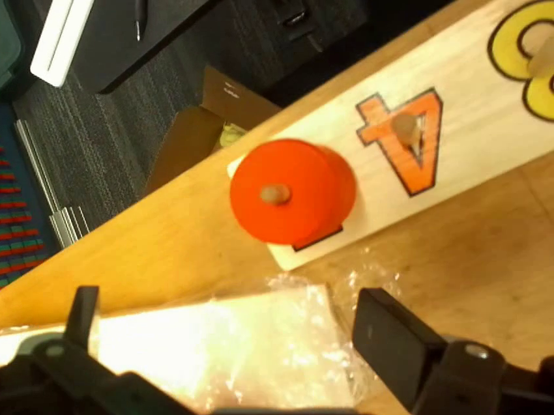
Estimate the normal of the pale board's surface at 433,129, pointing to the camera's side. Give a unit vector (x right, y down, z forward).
(-0.24, 0.04, -0.97)

